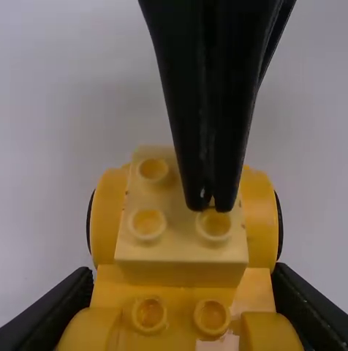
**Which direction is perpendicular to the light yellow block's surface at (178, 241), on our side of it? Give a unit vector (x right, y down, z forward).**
[-0.06, -0.49, -0.87]

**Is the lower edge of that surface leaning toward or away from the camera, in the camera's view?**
toward the camera

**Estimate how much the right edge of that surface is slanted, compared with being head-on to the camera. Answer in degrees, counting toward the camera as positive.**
3

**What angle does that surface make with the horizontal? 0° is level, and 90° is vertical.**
6°

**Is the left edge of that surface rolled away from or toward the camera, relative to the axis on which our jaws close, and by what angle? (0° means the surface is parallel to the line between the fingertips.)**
away from the camera by 2°

